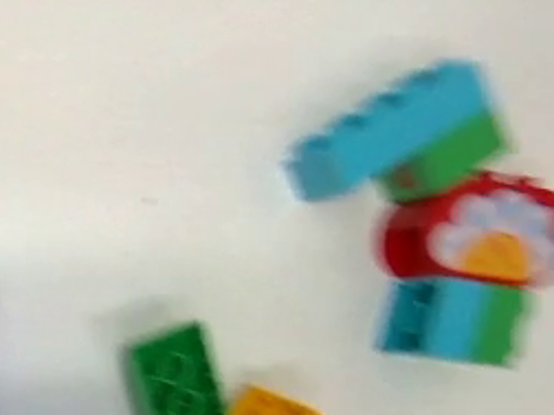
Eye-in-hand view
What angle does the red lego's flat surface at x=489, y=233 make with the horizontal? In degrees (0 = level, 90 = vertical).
1°
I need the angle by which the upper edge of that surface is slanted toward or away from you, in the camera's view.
away from me by 3°
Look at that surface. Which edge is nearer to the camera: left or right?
the left edge
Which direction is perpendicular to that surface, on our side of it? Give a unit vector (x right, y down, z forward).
(0.47, -0.10, -0.88)
